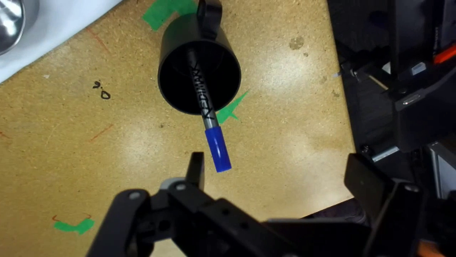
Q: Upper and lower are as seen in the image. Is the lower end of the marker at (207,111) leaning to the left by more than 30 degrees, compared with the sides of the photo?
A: No.
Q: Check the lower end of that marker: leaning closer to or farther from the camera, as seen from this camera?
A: Closer to the camera.
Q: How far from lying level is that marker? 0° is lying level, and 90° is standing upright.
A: 48 degrees.
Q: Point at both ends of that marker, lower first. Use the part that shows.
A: (224,170) and (189,48)
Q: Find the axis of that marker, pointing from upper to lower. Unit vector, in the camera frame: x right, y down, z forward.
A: x=0.28, y=0.95, z=-0.16
